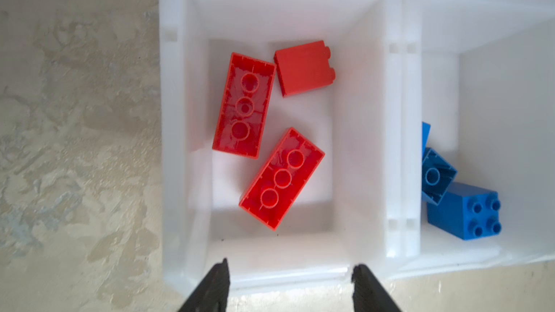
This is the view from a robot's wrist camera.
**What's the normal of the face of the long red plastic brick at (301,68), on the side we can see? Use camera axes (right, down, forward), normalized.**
x=0.10, y=0.09, z=-0.99

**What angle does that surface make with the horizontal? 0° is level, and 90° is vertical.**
1 deg

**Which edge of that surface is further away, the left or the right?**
the right edge

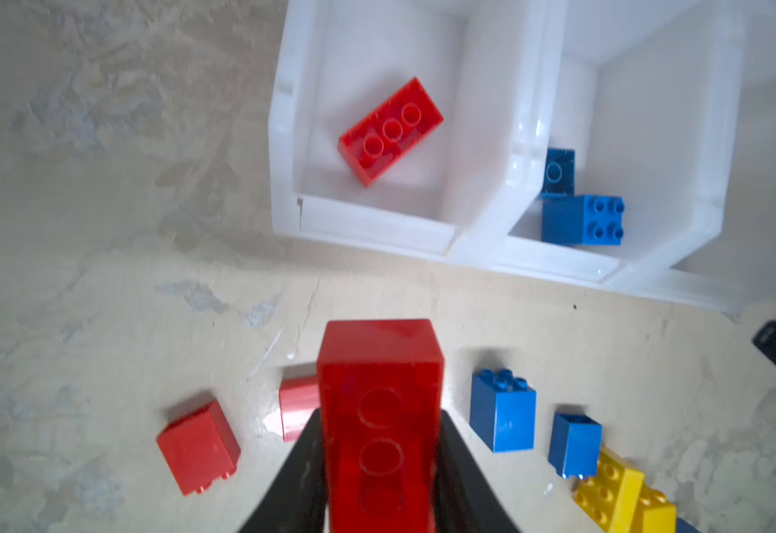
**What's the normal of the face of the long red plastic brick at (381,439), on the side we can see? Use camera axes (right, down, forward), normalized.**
x=0.05, y=0.25, z=-0.97

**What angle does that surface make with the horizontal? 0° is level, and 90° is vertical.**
15 deg

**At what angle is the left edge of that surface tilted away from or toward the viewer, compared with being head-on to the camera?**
3 deg toward the viewer

